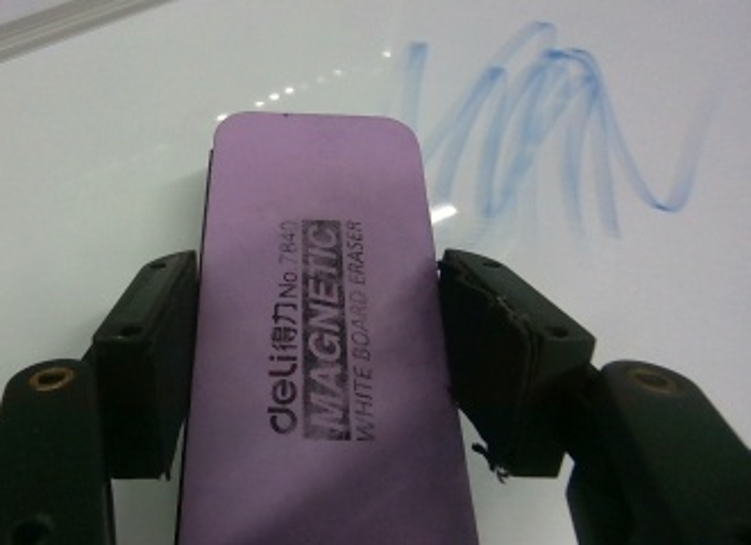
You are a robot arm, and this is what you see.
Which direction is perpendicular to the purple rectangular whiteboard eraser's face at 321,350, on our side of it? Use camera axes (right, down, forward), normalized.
[0.21, -0.44, -0.87]
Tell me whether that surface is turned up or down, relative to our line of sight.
up
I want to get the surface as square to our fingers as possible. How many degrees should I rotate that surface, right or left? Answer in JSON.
{"turn": "left", "degrees": 2}
